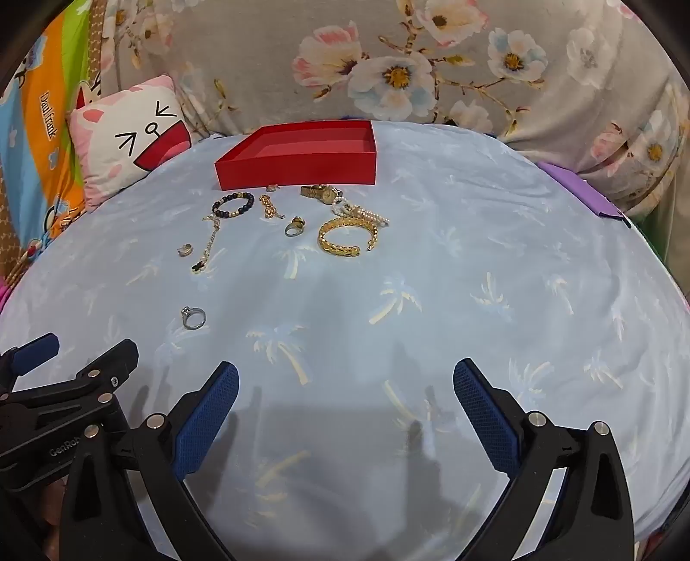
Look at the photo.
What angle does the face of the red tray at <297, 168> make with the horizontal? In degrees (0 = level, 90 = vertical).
88 deg
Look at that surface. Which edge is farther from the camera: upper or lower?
lower
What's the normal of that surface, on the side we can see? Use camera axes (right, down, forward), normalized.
x=-0.05, y=0.71, z=-0.70
